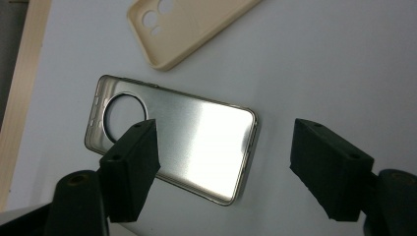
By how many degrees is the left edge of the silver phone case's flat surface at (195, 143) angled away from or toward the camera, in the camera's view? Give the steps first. Normal (right, down, forward): [-0.38, -0.08, -0.92]
Result: Away from the camera by 26 degrees.
